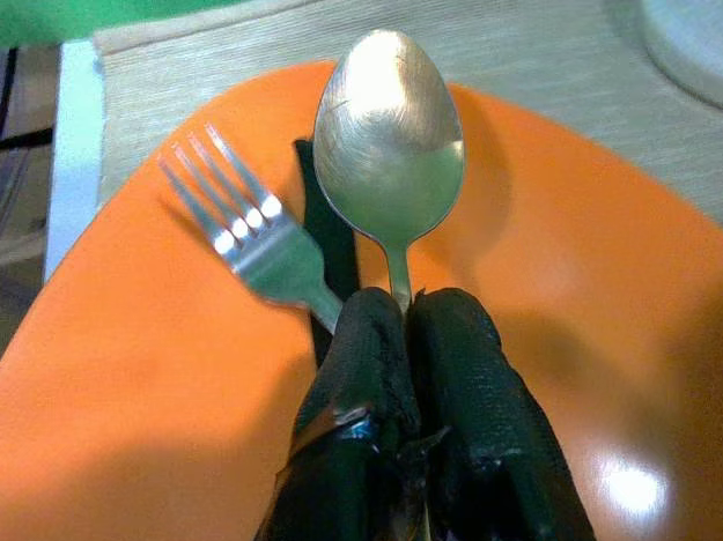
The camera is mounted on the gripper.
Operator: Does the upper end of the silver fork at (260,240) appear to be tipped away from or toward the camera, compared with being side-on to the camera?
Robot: away from the camera
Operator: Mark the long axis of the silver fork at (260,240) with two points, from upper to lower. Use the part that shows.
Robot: (173,147) and (340,325)
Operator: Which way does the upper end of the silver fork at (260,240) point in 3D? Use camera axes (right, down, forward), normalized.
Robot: [-0.68, -0.67, 0.30]
